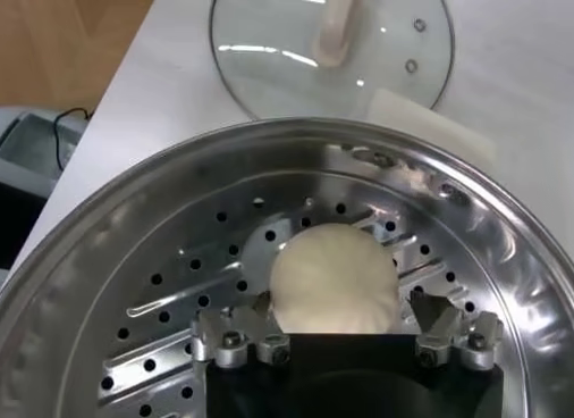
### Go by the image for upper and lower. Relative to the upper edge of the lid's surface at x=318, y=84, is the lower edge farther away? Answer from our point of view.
No.

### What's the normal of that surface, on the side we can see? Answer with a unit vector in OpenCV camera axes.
(0.01, -0.20, -0.98)

